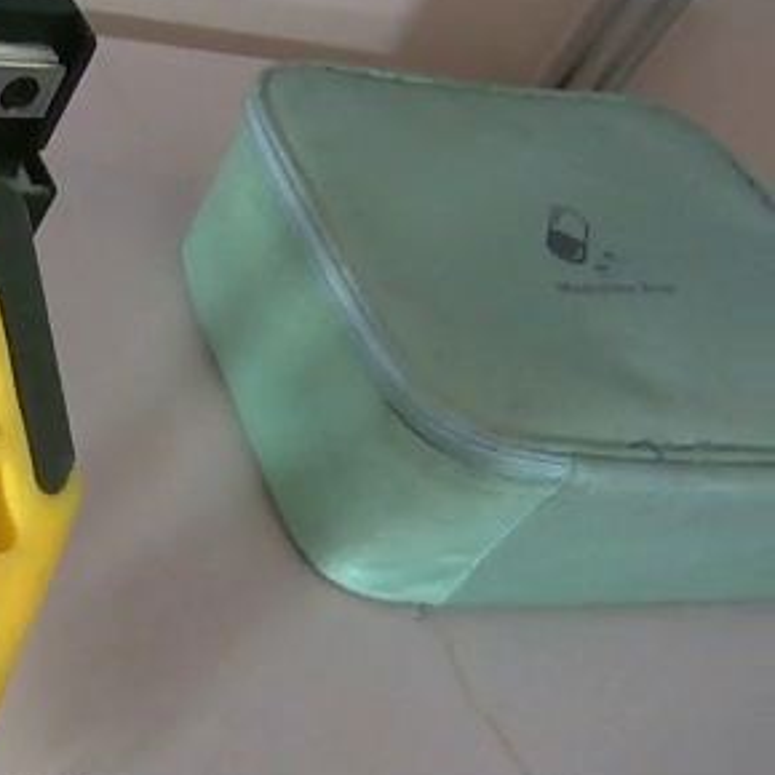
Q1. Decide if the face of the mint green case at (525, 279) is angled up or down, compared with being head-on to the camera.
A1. Up.

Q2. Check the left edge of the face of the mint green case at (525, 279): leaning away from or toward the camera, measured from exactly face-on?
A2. Toward.

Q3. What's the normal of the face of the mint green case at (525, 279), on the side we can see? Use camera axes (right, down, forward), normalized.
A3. x=0.49, y=-0.65, z=-0.58

